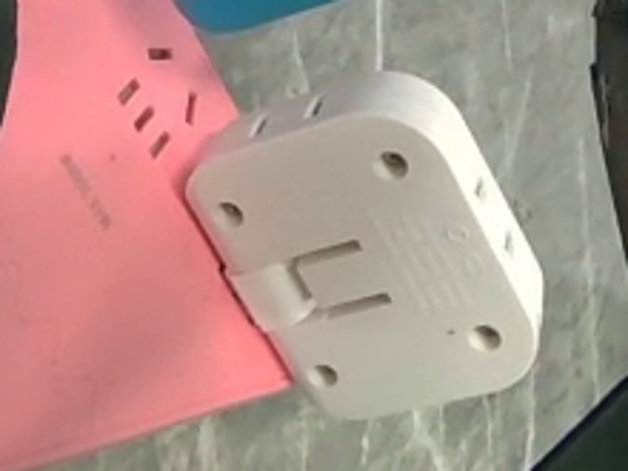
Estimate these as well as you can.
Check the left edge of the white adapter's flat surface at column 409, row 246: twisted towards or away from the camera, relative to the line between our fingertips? away from the camera
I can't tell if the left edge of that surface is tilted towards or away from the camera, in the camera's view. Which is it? away from the camera
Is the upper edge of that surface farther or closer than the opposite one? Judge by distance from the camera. closer
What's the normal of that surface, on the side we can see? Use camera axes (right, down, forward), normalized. [-0.33, 0.54, -0.77]
